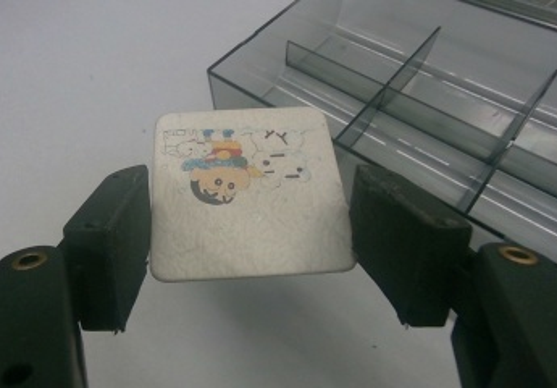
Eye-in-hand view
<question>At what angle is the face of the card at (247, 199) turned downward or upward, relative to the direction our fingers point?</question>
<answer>40° up</answer>
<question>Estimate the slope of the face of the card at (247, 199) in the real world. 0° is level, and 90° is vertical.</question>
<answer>10°</answer>
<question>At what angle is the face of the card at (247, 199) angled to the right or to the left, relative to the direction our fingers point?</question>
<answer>1° left</answer>
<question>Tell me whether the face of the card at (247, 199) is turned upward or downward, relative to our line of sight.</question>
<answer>up</answer>
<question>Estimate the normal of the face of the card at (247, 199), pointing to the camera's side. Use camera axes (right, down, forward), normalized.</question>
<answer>(0.13, -0.38, -0.92)</answer>
